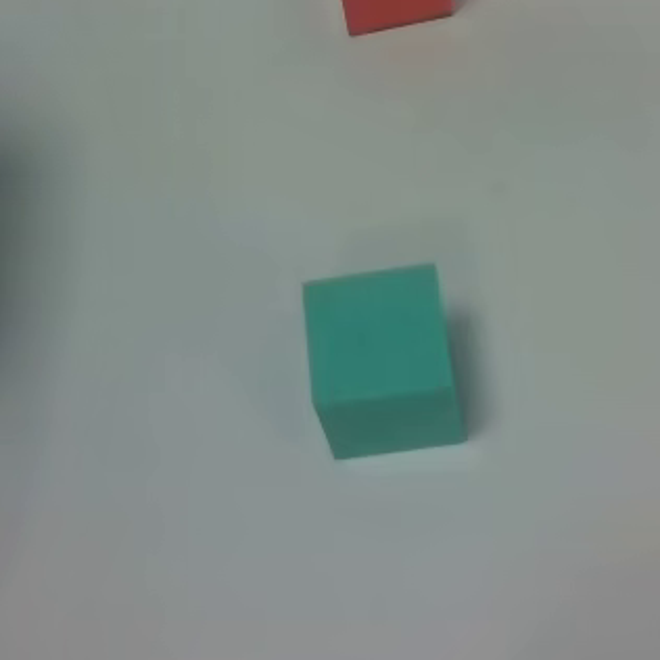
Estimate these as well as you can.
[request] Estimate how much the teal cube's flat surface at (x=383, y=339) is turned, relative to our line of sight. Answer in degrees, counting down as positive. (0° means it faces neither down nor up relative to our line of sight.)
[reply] -31
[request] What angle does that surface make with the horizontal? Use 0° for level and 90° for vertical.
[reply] 2°
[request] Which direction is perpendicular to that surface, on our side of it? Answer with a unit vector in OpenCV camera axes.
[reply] [-0.16, -0.51, -0.84]
